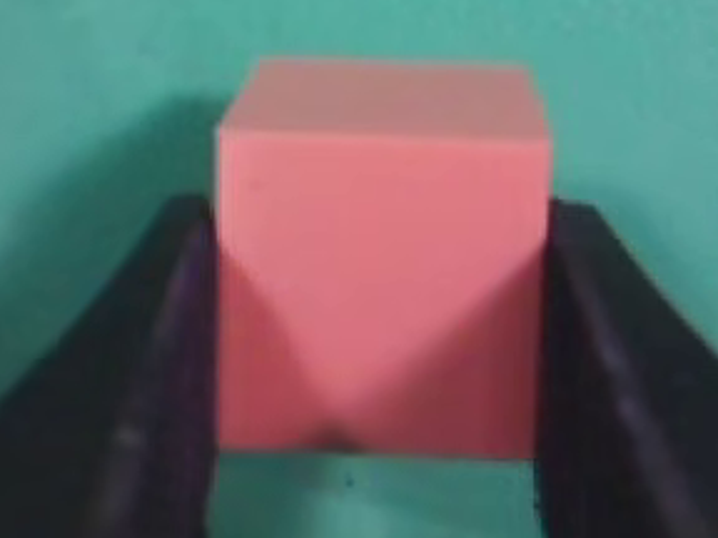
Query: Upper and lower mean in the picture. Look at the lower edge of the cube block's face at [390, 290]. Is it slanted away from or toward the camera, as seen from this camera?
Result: away from the camera
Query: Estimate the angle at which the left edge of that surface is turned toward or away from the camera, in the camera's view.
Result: 0 degrees
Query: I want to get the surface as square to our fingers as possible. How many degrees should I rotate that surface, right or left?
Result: turn it right by 3 degrees
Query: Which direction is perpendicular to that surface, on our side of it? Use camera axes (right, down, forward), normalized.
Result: x=-0.03, y=0.28, z=-0.96
